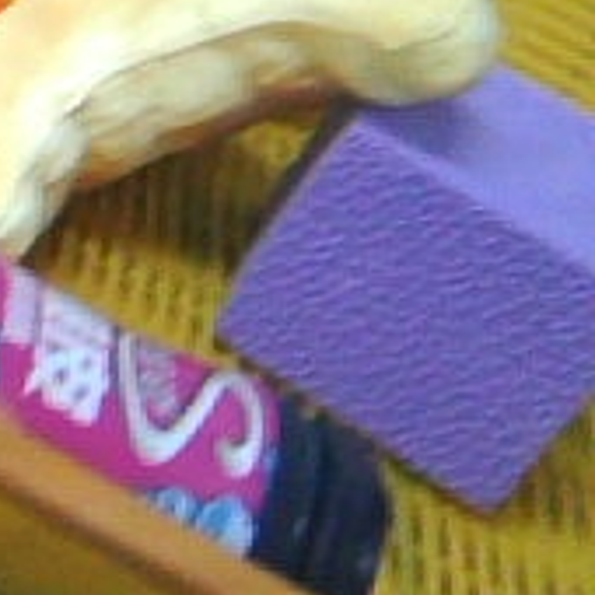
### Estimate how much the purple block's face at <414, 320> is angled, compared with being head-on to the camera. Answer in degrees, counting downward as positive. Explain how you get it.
Normal (right, down, forward): (-0.18, 0.49, -0.85)
Result: 30

